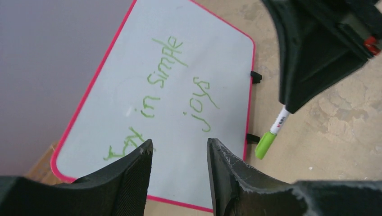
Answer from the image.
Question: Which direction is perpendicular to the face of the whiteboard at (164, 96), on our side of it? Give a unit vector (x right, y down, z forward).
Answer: [0.44, -0.30, -0.85]

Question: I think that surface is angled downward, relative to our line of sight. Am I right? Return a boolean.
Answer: false

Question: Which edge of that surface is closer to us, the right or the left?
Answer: left

